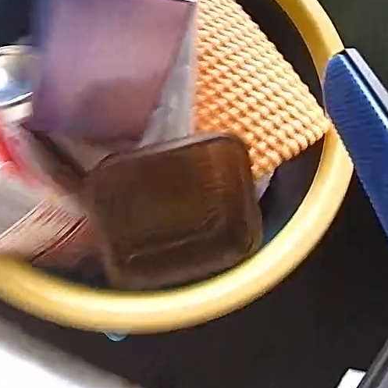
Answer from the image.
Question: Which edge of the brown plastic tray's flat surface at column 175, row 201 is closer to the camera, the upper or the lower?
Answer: The upper edge

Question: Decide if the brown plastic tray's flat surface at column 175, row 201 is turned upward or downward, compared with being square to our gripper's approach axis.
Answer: Upward

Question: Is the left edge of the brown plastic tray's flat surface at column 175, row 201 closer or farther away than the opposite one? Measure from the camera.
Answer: Closer

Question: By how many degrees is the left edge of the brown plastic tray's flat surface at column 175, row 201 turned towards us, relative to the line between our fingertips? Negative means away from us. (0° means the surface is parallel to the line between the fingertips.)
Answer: 8

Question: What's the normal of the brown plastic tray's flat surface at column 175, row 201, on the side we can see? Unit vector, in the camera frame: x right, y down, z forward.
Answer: x=0.26, y=0.52, z=-0.81

